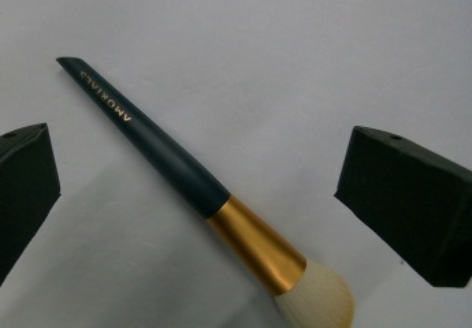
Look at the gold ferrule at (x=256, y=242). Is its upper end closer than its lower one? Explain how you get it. Ends: upper (x=221, y=206); lower (x=295, y=282)
Axis, lower to upper (right, down, forward): [-0.69, -0.72, -0.10]
Result: yes
